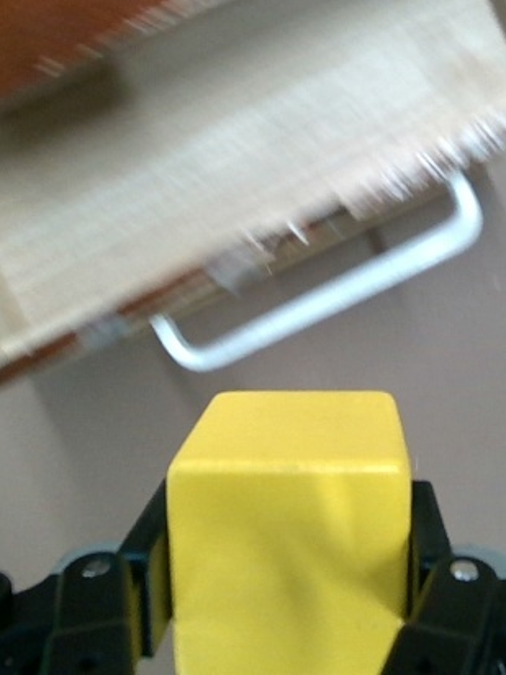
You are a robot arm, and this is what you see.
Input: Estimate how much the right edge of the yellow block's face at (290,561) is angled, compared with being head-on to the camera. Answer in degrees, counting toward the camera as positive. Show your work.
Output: Normal (right, down, forward): [-0.15, 0.20, -0.97]
Result: 5
